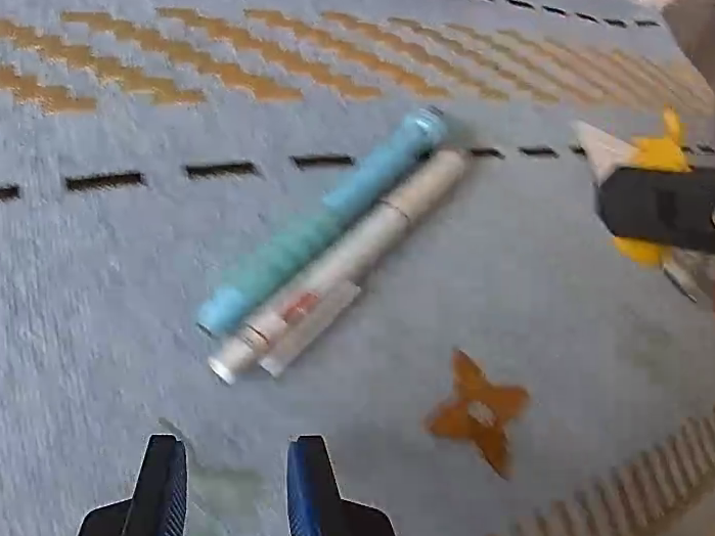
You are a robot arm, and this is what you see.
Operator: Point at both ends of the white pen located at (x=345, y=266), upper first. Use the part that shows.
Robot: (x=462, y=146) and (x=225, y=383)
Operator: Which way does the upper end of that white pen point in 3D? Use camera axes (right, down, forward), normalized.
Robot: [0.55, -0.56, 0.62]
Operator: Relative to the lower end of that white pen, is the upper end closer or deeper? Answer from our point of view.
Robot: Deeper
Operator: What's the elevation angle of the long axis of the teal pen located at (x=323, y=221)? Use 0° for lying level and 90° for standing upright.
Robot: 1 degree
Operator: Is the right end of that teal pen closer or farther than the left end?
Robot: Farther
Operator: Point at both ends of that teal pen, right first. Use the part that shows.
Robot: (x=443, y=115) and (x=202, y=328)
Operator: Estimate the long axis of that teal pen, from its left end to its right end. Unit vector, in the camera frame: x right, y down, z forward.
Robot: [0.55, -0.55, 0.63]
